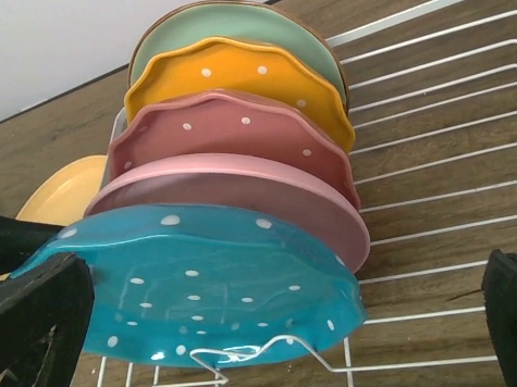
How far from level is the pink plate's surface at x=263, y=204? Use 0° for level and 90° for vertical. 80 degrees.
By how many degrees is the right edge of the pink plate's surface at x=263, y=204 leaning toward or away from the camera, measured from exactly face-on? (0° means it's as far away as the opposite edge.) 1 degree toward.
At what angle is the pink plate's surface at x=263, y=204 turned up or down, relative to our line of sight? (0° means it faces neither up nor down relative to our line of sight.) 53 degrees down.
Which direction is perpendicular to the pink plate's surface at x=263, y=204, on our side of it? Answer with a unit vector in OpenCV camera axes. x=-0.01, y=0.78, z=-0.63
